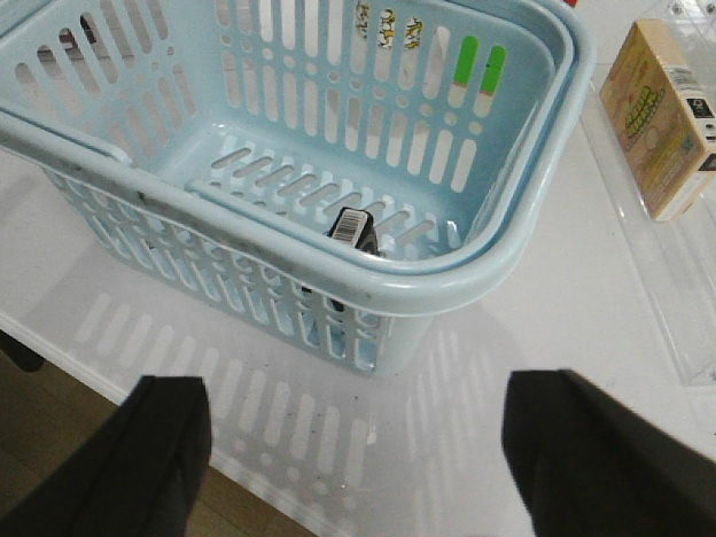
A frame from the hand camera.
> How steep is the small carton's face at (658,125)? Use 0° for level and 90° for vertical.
89°.
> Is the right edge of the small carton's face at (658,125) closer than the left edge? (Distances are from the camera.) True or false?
True.
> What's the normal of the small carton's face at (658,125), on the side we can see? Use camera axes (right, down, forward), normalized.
[-1.00, 0.02, -0.08]
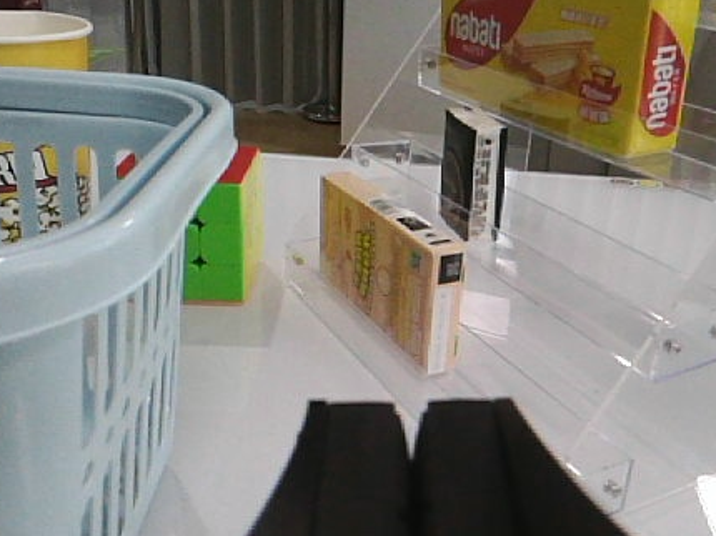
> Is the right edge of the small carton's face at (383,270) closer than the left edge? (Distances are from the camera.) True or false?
True.
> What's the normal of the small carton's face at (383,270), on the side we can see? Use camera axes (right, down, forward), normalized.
[-0.89, 0.15, -0.43]
